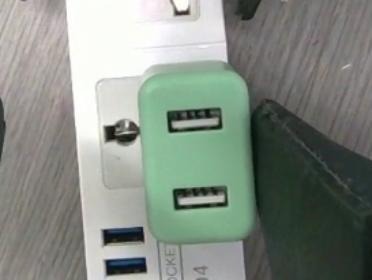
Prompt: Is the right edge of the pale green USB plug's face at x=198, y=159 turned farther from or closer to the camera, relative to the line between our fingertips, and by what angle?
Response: Closer to the camera by 4 degrees.

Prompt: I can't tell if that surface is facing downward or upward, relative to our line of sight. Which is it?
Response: Downward.

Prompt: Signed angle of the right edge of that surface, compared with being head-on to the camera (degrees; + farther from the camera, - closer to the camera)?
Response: 3

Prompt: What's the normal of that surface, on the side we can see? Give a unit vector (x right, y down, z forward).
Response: [0.03, 0.16, -0.99]

